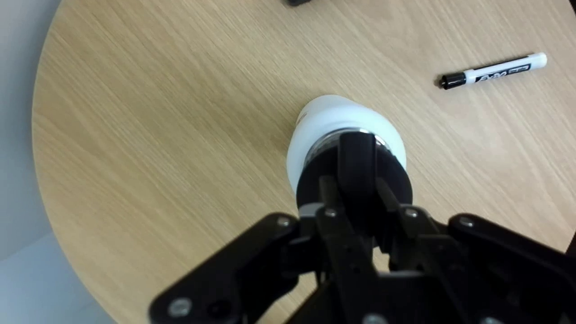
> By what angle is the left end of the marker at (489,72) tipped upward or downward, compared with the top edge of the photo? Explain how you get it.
Ends: left (439,83); right (547,59)
Result: 13 deg downward
